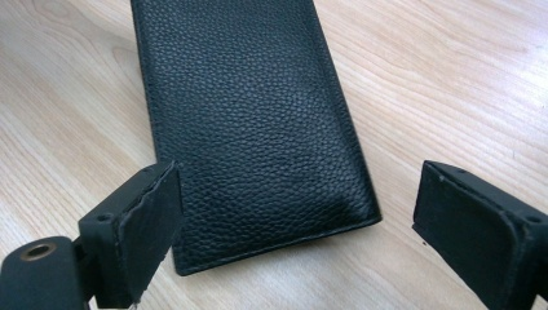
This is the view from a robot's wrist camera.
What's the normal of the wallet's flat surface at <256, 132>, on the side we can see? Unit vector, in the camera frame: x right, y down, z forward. (0.11, -0.34, -0.93)
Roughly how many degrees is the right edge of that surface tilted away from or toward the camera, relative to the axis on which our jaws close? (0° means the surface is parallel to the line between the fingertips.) away by 6°
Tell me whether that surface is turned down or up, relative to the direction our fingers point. up
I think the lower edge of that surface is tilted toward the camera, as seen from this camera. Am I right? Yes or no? yes
